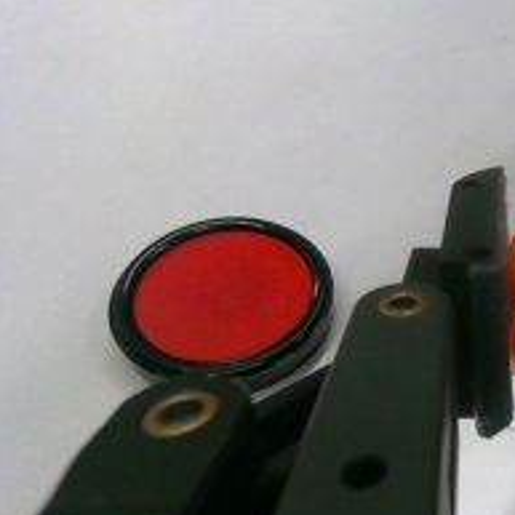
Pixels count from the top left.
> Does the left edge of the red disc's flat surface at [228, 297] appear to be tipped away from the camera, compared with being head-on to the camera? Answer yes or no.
Yes.
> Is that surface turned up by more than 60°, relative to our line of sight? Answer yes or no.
No.
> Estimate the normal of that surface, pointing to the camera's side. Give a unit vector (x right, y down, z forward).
(-0.13, -0.64, -0.76)
